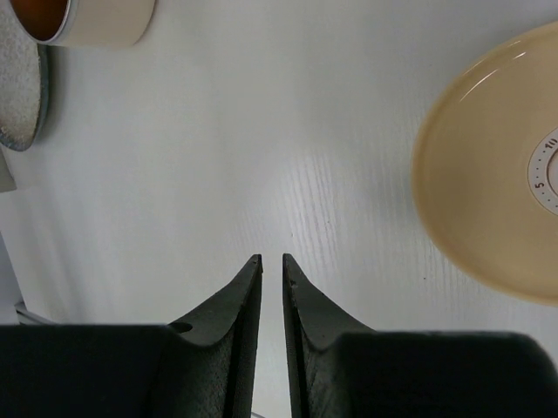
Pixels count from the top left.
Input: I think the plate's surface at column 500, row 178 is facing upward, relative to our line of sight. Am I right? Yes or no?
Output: No.
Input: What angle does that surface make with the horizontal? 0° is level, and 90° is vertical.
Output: 1°.
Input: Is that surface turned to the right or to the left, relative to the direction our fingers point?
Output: Left.
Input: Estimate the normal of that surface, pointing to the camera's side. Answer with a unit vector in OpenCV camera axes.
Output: (-0.58, 0.26, -0.77)
